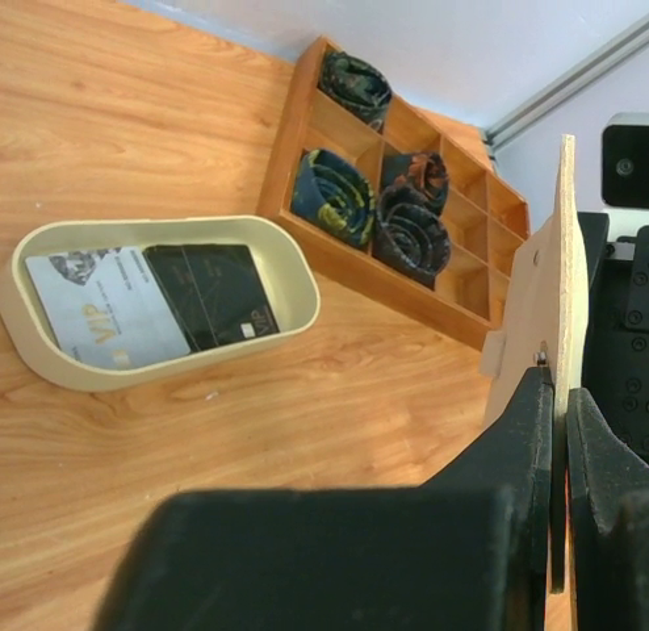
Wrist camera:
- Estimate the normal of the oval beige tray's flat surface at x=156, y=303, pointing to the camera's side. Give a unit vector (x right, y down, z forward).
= (0.56, -0.38, -0.74)
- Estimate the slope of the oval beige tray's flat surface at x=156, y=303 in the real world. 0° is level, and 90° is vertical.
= 1 degree
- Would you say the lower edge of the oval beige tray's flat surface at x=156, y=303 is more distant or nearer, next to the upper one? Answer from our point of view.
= nearer
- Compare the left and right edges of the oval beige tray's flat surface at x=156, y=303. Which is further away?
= the right edge
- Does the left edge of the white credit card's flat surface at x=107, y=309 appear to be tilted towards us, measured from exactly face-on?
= yes
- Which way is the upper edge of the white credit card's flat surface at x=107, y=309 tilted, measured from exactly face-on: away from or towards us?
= away from us
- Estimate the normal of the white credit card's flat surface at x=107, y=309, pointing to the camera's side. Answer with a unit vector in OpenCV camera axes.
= (0.56, -0.38, -0.74)
